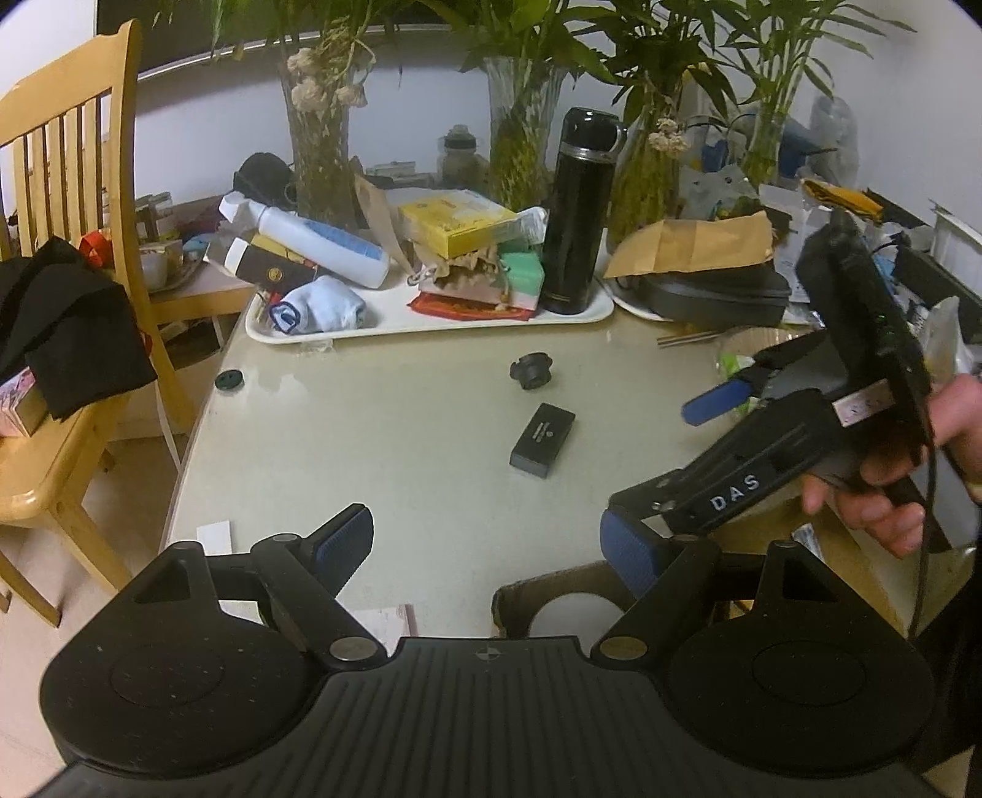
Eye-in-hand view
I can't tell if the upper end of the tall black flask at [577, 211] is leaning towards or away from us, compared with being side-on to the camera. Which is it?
Towards.

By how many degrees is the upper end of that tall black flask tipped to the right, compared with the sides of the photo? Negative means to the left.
10

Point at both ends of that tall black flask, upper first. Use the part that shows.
[594, 110] and [558, 313]

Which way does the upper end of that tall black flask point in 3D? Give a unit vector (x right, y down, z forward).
(0.08, -0.74, -0.67)

